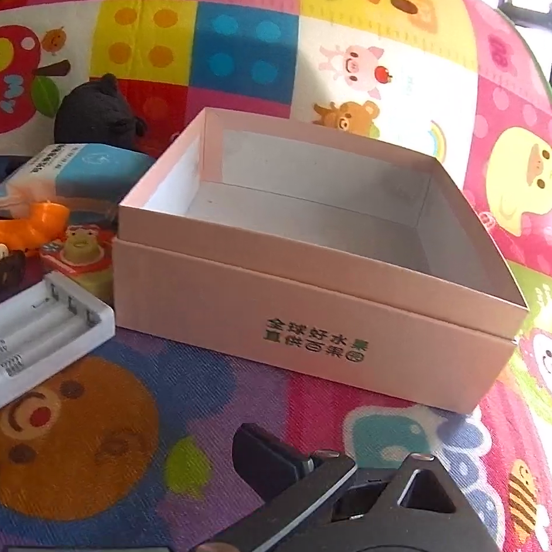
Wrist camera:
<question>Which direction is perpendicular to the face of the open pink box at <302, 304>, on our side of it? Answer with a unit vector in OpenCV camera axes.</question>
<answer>(-0.11, 0.48, -0.87)</answer>
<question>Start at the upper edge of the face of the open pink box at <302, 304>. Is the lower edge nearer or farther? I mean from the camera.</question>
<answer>farther</answer>
